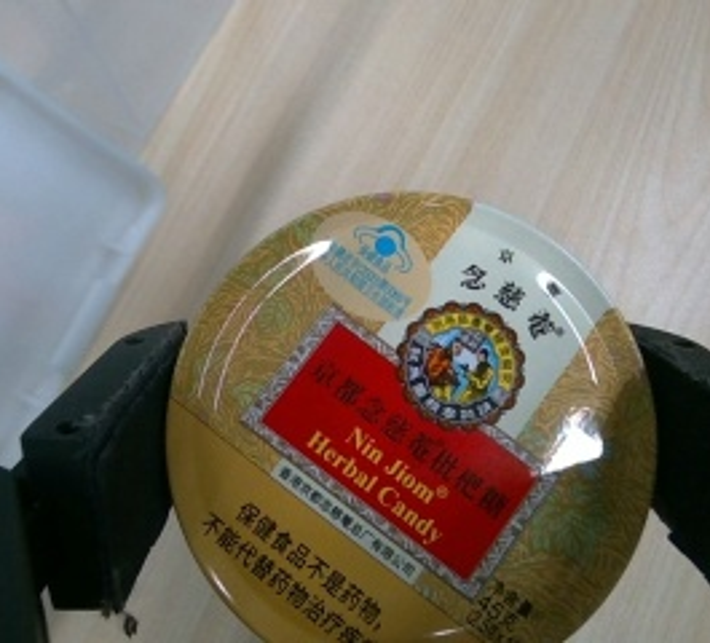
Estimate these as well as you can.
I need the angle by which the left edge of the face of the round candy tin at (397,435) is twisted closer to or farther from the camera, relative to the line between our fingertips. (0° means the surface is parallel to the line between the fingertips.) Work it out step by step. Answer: Normal (right, down, forward): (-0.01, -0.07, -1.00)
Line between the fingertips: (1.00, 0.00, 0.01)
Result: farther from the camera by 1°
